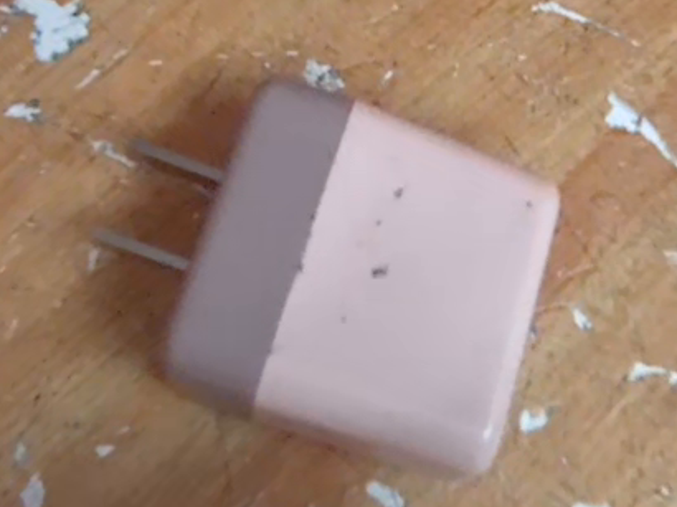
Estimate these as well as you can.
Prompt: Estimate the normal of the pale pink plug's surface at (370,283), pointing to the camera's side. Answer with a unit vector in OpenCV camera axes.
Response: [0.08, -0.20, -0.98]

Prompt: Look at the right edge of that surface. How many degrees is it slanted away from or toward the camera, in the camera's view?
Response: 6° away

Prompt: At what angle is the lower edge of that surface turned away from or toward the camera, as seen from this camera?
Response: 10° toward

